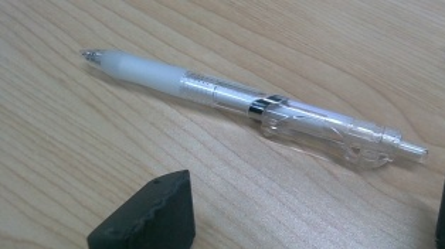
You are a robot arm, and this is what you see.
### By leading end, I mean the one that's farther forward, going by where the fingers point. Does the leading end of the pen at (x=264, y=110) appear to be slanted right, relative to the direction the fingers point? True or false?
False.

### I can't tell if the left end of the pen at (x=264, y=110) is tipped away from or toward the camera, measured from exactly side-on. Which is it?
Away from the camera.

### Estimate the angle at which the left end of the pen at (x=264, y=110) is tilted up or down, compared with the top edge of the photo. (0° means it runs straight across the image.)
18 deg up.

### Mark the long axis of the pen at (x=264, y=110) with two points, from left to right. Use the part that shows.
(x=81, y=49) and (x=423, y=163)

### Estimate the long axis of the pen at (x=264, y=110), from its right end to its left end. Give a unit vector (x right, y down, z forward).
(-0.87, -0.30, 0.39)

